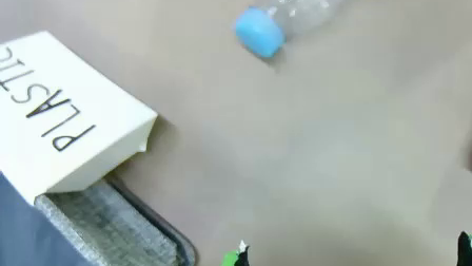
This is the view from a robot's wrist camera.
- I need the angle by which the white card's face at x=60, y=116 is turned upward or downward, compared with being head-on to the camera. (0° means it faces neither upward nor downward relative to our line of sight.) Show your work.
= Normal (right, down, forward): x=0.31, y=-0.73, z=-0.60
Result: upward by 50 degrees
